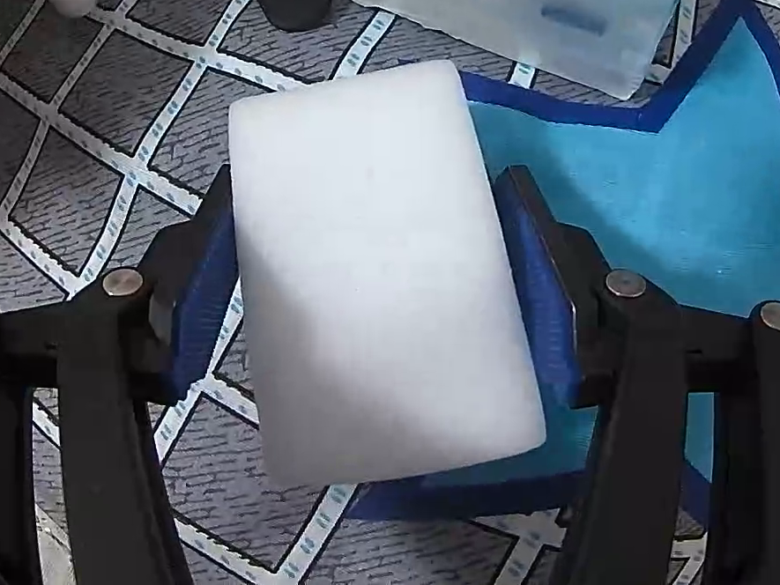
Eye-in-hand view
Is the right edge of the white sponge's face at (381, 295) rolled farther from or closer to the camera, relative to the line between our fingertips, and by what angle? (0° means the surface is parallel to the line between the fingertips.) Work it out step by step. Normal (right, down, forward): [-0.16, -0.10, -0.98]
Line between the fingertips: [1.00, 0.00, 0.03]
Result: Closer to the camera by 11°
